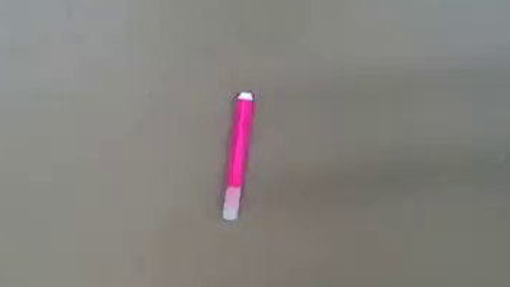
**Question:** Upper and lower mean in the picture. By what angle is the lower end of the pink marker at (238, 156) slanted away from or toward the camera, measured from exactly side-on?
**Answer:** Away by 7°.

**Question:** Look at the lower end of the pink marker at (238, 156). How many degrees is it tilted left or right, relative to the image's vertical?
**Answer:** Left by 8°.

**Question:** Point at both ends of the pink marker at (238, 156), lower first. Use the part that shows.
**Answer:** (229, 220) and (247, 92)

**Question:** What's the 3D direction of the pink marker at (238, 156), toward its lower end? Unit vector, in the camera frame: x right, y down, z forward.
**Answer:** [-0.14, 0.99, 0.09]

